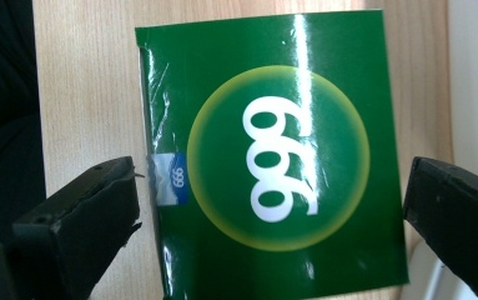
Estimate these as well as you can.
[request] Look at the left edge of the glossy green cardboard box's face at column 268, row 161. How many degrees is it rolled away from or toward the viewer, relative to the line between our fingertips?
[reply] 2 degrees toward the viewer
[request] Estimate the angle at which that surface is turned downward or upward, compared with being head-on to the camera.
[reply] 2 degrees downward
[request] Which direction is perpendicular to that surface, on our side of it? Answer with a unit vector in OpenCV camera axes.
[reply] x=0.00, y=0.00, z=-1.00
